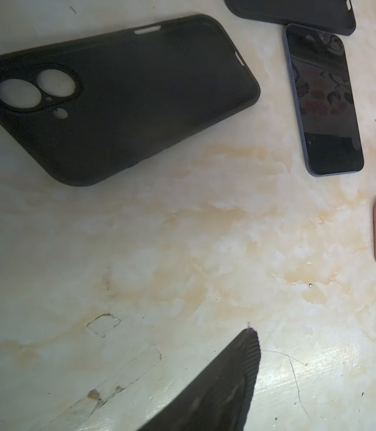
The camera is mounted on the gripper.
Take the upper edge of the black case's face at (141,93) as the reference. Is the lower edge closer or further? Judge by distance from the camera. closer
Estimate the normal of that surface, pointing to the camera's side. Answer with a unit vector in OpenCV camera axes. [0.00, -0.08, -1.00]
